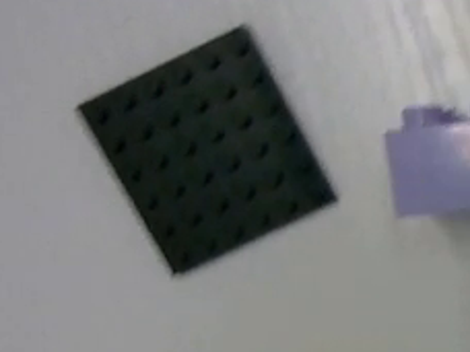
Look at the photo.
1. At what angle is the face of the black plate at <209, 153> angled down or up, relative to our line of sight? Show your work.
Normal (right, down, forward): [-0.41, 0.05, -0.91]
Result: down by 1 degree
